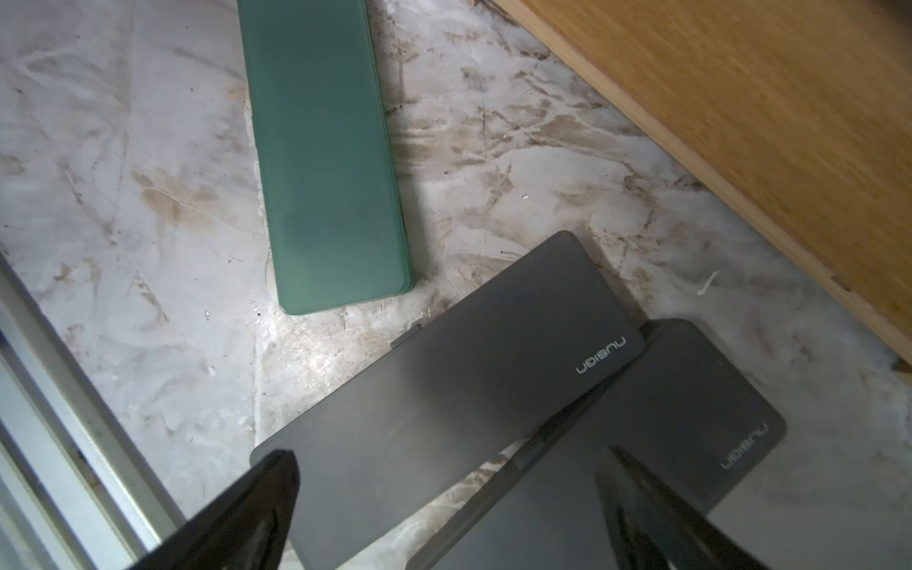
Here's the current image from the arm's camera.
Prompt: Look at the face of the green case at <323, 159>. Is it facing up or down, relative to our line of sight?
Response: up

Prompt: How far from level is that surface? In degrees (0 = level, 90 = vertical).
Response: 0 deg

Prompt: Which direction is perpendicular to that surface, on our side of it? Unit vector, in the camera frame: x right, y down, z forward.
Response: (-0.04, -0.07, -1.00)

